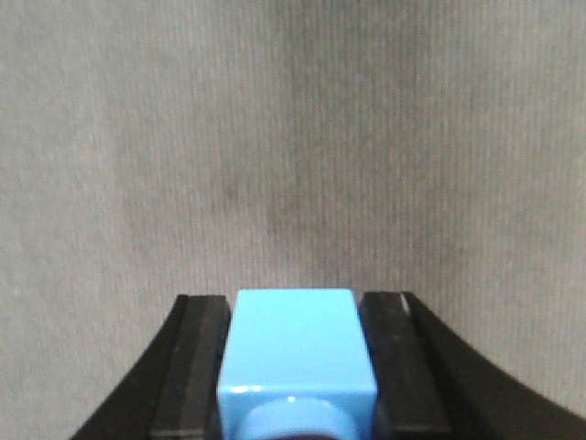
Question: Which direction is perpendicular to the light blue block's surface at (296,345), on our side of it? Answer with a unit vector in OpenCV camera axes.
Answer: x=0.02, y=-0.92, z=-0.38

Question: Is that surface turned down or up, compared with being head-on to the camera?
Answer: up

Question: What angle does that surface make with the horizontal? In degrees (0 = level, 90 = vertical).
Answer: 78 degrees

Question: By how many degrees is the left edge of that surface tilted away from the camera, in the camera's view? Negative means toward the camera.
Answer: -2

